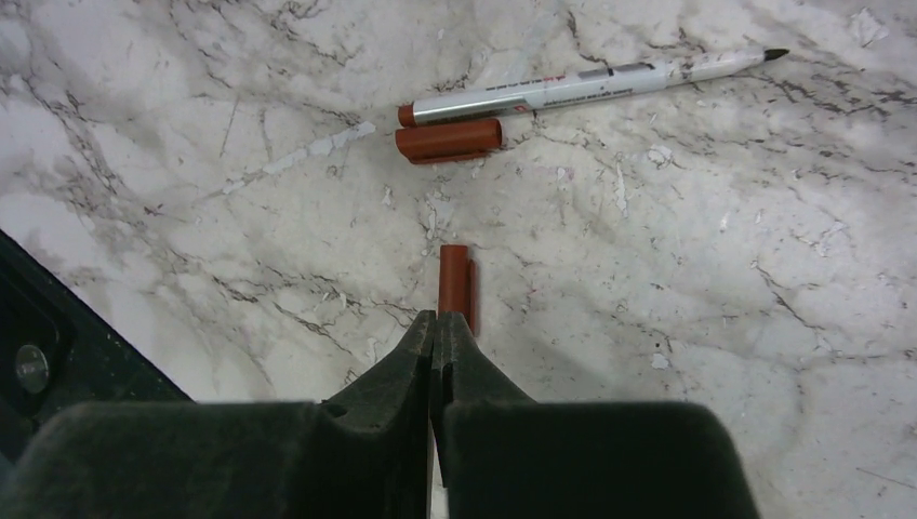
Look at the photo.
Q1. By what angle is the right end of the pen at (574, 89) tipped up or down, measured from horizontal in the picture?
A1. 9 degrees up

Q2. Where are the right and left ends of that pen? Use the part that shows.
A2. (787, 54) and (398, 117)

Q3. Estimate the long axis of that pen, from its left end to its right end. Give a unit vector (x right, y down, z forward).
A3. x=0.94, y=-0.05, z=-0.34

